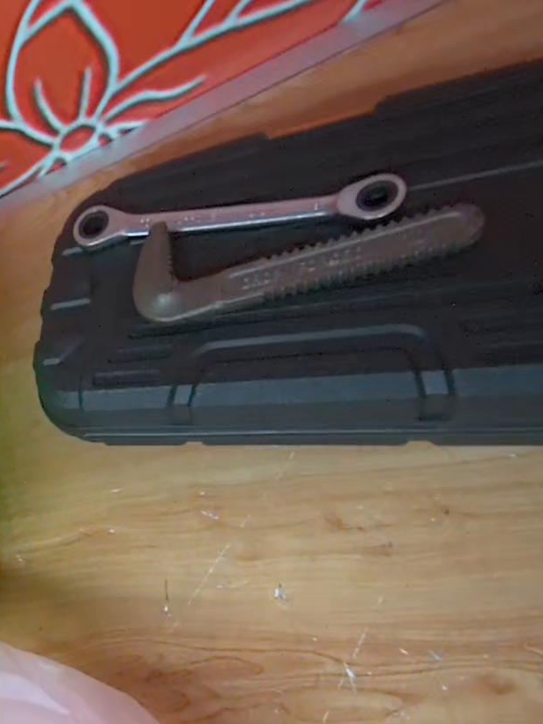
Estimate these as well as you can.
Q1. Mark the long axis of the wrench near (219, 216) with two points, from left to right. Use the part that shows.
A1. (73, 231) and (405, 198)

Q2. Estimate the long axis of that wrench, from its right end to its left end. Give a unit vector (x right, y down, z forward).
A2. [-0.99, -0.11, 0.11]

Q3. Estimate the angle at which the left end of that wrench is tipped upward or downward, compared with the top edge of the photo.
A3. Down by 6°

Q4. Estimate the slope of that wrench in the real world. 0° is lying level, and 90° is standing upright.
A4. 1°

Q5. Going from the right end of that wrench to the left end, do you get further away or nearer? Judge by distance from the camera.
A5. Further away

